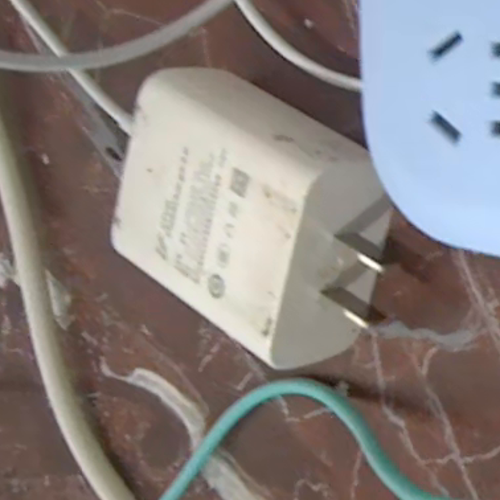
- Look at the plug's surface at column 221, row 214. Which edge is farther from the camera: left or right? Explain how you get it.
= Normal (right, down, forward): (-0.80, 0.10, -0.59)
Result: the left edge
